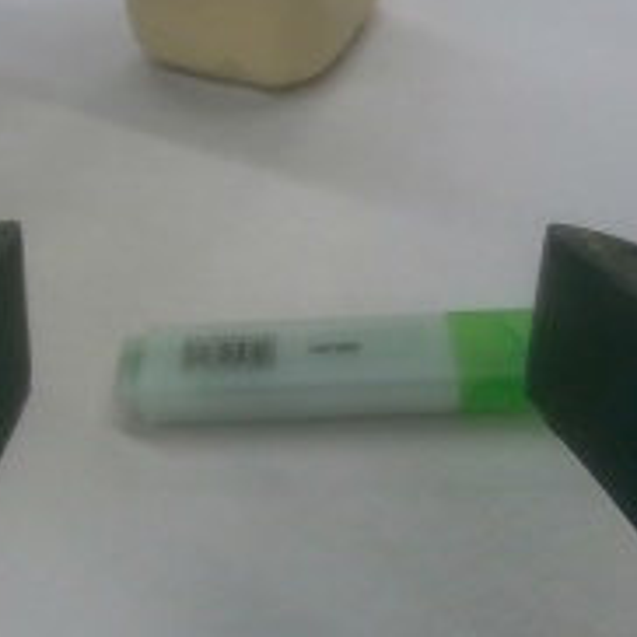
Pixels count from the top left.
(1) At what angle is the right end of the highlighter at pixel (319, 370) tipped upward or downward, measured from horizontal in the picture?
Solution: up by 4 deg
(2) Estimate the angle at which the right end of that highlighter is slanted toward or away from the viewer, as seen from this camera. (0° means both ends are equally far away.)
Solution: 0 deg
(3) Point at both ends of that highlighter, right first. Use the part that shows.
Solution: (536, 354) and (116, 385)
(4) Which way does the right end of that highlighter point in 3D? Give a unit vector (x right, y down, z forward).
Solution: x=1.00, y=-0.09, z=0.01
